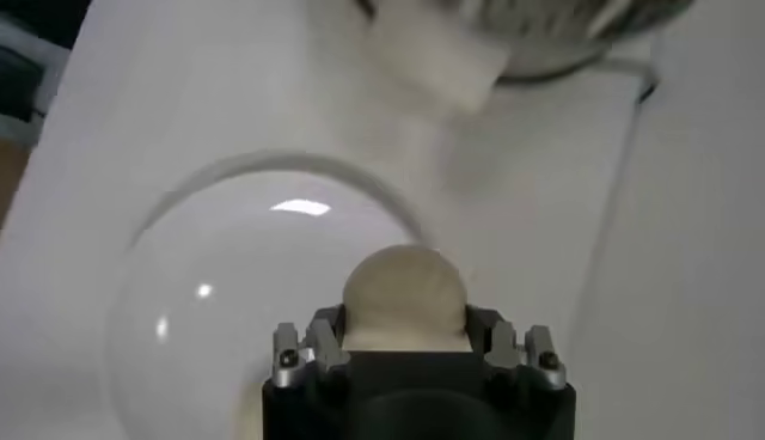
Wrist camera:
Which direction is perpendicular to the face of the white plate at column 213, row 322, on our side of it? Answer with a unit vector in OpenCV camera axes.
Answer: x=0.23, y=0.05, z=-0.97
